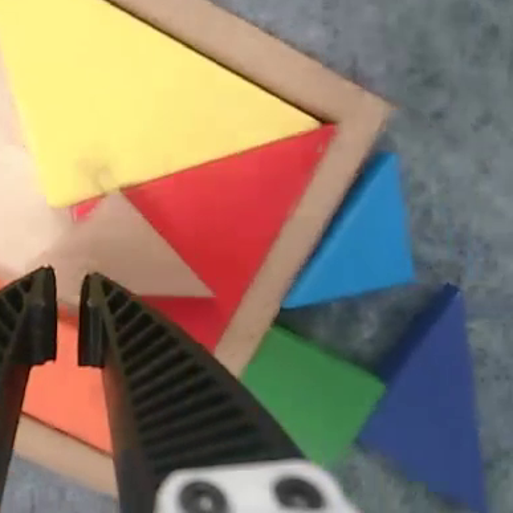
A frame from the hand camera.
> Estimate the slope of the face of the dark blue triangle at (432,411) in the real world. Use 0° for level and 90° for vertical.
3°.
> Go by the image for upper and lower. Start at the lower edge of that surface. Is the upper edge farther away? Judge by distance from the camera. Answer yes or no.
No.
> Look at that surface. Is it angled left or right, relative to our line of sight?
Right.
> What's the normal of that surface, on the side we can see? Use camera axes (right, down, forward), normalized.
[0.34, 0.19, -0.92]
